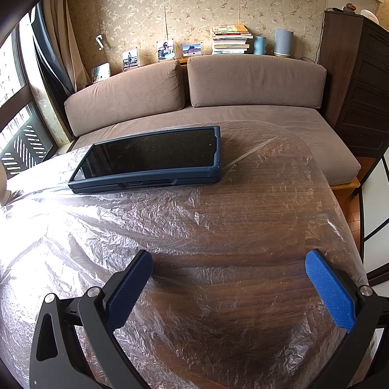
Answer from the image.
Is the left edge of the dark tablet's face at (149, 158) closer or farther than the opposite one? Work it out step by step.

Normal (right, down, forward): (-0.15, -0.61, -0.78)
Result: Farther.

